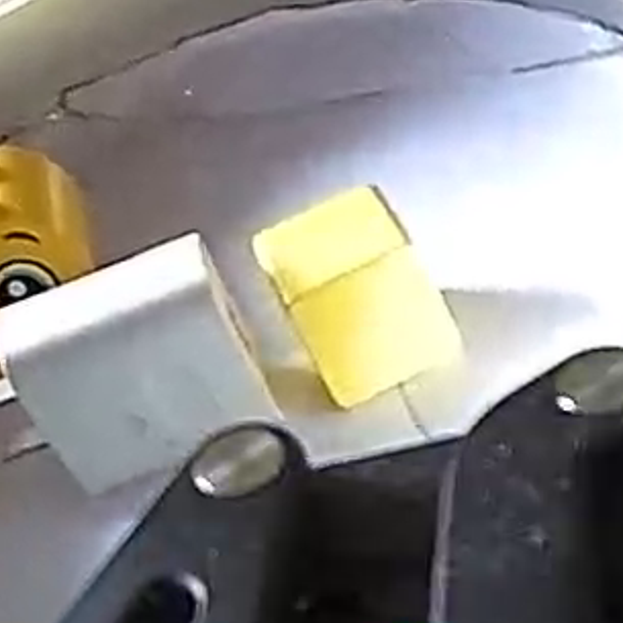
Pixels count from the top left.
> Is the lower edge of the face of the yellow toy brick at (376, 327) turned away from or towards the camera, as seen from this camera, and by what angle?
Away by 31 deg
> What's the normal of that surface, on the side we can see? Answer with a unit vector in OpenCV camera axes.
x=0.23, y=0.49, z=-0.84
